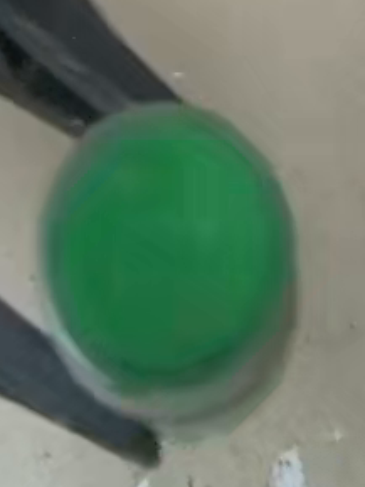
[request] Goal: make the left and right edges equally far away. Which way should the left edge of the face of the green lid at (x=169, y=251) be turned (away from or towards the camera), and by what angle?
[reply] turn it 6° towards the camera
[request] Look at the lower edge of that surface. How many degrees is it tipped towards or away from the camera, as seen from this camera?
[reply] 16° towards
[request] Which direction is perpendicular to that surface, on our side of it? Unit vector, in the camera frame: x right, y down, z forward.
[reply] (-0.10, -0.29, -0.95)
